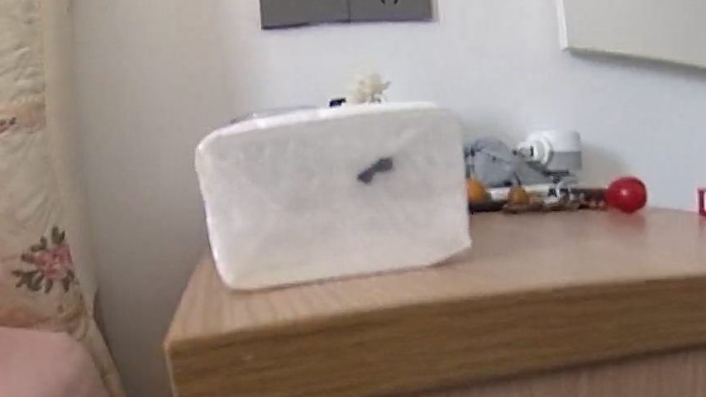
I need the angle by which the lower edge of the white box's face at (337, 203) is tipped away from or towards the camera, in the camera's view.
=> towards by 6°
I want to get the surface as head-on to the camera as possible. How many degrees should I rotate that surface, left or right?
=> turn it left by 7°
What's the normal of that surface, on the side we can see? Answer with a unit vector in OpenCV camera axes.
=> (0.15, -0.11, -0.98)
